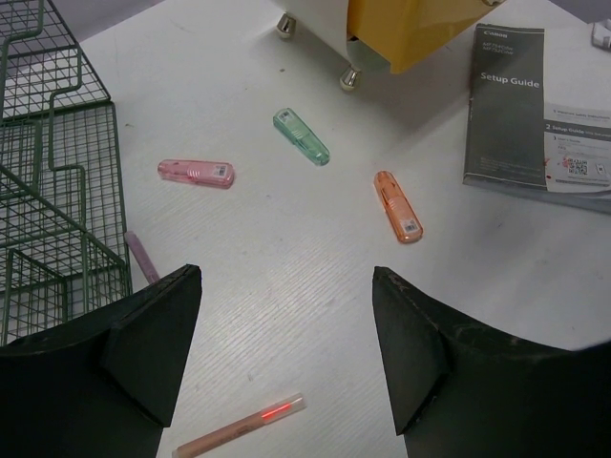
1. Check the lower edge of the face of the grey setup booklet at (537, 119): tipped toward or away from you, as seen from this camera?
Toward.
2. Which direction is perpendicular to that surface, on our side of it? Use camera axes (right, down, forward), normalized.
x=-0.04, y=-0.41, z=-0.91
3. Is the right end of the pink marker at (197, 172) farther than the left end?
No.
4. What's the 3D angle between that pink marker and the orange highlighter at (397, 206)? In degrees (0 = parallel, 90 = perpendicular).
62 degrees.
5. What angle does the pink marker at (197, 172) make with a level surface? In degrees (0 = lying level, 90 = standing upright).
3 degrees.
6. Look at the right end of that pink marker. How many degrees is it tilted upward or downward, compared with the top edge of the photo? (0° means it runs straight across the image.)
Down by 7 degrees.
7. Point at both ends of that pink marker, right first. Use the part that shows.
(234, 177) and (157, 167)
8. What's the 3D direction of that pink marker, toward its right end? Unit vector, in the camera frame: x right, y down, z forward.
x=0.99, y=0.14, z=-0.10
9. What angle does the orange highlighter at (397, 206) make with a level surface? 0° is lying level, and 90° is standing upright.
3 degrees.
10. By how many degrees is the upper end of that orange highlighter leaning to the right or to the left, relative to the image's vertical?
Left by 26 degrees.
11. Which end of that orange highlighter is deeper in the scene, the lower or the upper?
Upper.
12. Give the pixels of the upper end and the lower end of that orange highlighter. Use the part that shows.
(379, 171) and (414, 241)
